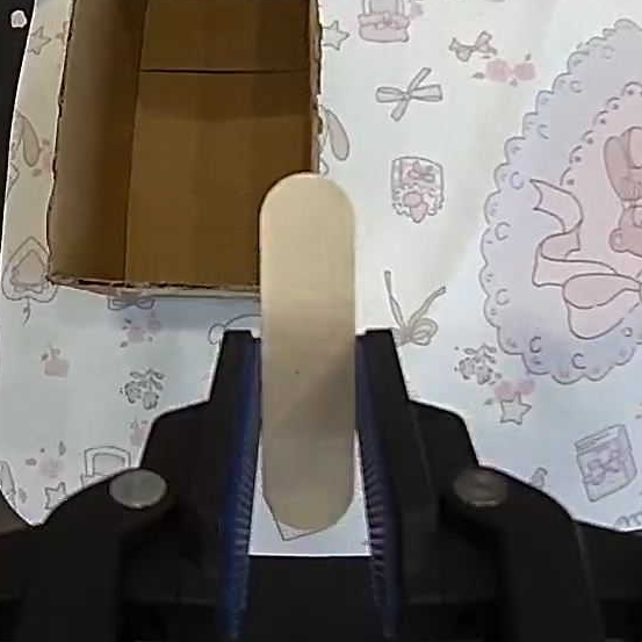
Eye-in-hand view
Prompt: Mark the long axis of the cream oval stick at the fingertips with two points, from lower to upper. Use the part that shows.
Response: (308, 532) and (306, 173)

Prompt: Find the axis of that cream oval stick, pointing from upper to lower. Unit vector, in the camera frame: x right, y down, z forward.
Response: [0.00, 0.99, 0.14]

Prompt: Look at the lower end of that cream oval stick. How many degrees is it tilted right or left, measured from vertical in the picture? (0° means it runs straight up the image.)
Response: 0°.

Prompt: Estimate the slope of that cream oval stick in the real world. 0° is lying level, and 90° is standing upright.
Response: 9°.

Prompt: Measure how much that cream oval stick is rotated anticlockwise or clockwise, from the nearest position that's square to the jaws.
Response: 1° anticlockwise.

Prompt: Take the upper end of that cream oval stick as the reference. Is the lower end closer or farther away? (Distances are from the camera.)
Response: Farther away.

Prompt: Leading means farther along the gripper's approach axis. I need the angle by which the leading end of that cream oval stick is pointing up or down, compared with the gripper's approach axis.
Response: 70° up.

